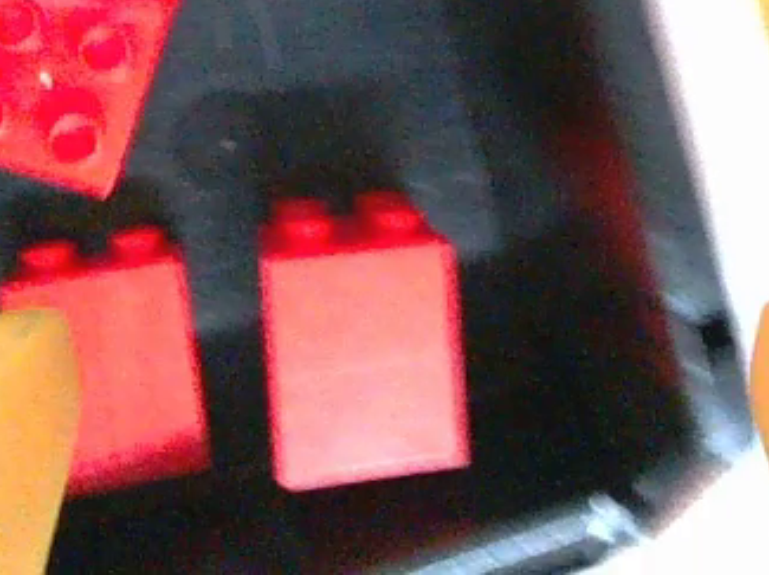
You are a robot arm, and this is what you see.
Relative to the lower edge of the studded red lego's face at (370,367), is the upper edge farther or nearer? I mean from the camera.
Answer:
Nearer.
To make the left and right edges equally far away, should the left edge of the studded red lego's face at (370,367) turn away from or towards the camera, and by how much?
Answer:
Turn it 7° away from the camera.
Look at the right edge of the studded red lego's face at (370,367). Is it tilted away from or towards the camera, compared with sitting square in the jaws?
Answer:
Away.
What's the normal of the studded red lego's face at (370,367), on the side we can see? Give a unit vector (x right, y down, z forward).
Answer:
[0.14, 0.24, -0.96]
